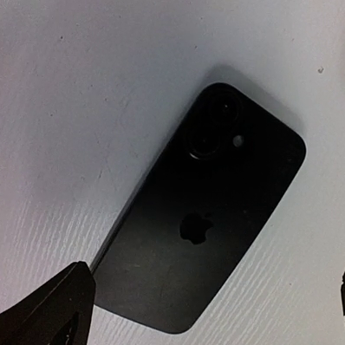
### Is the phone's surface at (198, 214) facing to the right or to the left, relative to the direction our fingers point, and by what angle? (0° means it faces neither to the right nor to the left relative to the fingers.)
right by 16°

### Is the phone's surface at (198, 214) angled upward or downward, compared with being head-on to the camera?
down

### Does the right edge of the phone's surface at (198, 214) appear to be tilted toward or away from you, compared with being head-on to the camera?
away

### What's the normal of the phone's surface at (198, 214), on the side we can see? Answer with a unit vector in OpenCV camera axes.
[0.11, 0.23, -0.97]

